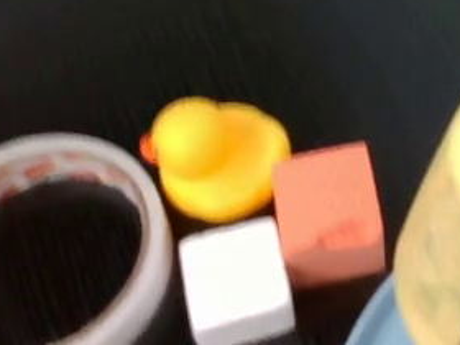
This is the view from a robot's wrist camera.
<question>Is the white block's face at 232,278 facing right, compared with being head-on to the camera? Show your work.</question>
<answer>Normal (right, down, forward): (-0.13, -0.47, -0.87)
Result: No.</answer>
